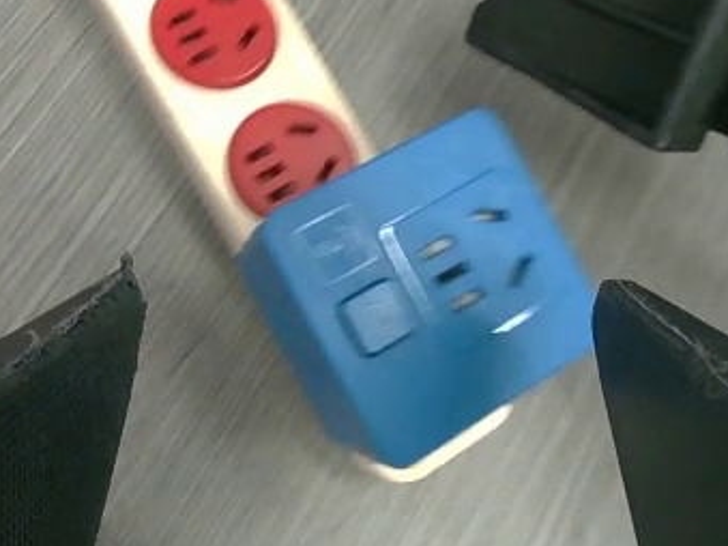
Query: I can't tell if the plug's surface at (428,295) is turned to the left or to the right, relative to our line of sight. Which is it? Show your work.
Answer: Normal (right, down, forward): (0.22, -0.12, -0.97)
Result: Right.
